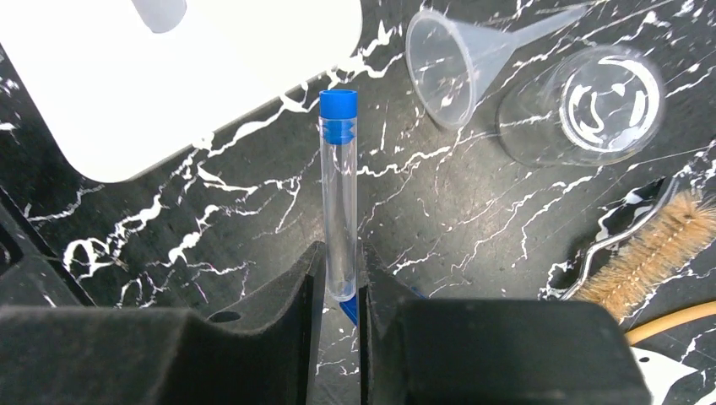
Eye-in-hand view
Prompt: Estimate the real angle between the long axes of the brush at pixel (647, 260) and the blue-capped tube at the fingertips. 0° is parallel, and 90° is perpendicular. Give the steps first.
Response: Ends: right (709, 201); left (593, 312)
Axis, left to right (right, down, forward): [0.54, -0.79, -0.30]
Other ends: upper (336, 90); lower (344, 301)
Other axis, lower to upper: [-0.01, -0.88, -0.47]
Result: 34°

